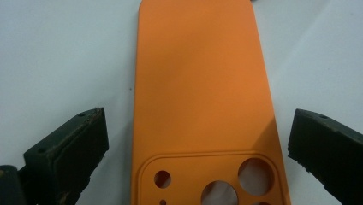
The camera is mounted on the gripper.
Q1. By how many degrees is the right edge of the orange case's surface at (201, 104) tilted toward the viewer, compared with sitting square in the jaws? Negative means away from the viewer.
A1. -1

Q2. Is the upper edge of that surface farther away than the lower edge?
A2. Yep

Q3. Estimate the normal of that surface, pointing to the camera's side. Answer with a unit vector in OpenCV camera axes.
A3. [0.02, -0.31, -0.95]

